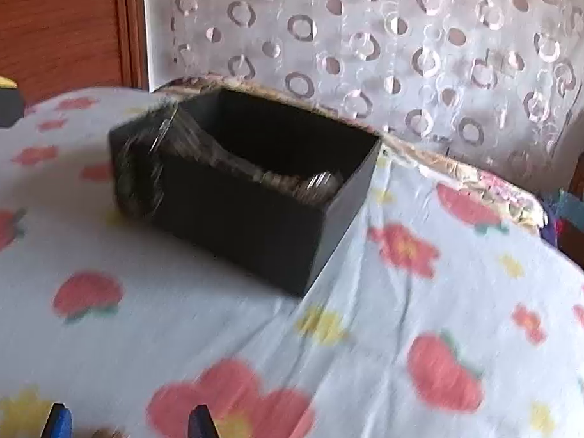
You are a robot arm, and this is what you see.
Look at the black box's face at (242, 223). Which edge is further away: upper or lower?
the lower edge
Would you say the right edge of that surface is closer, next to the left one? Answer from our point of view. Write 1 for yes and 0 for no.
1
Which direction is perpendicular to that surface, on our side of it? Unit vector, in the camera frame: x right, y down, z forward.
(-0.40, 0.44, -0.81)
